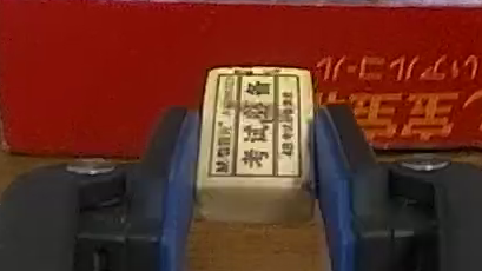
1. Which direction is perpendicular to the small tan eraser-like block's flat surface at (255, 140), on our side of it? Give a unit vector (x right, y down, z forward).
x=0.00, y=-0.75, z=-0.66
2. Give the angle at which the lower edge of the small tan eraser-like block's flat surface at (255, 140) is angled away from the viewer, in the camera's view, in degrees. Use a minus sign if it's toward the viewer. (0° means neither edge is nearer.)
-48
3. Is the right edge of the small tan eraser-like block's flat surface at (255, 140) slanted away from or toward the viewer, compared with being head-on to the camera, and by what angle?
0°.
